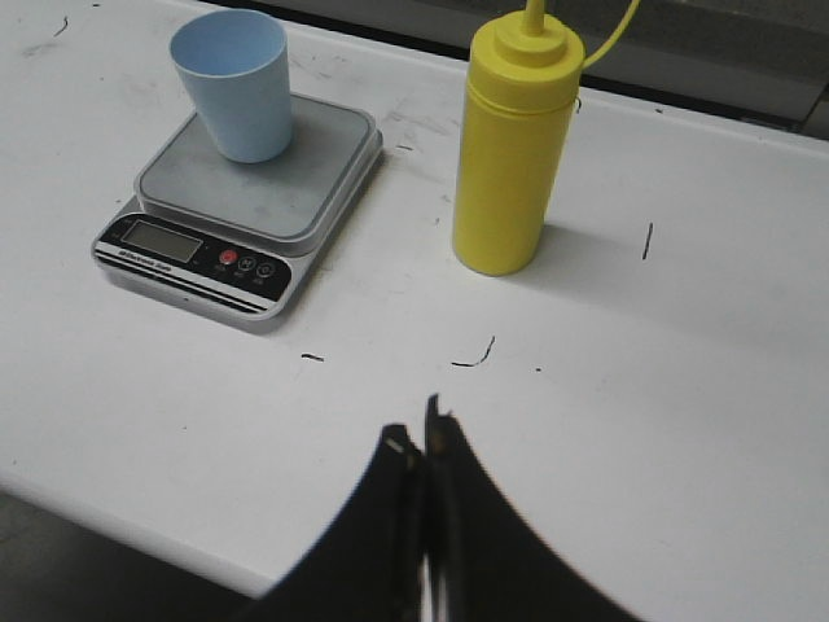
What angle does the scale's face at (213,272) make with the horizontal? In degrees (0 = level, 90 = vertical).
7 degrees
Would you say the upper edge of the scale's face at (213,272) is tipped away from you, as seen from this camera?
yes
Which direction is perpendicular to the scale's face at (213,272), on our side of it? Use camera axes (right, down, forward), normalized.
(-0.03, -0.46, -0.89)
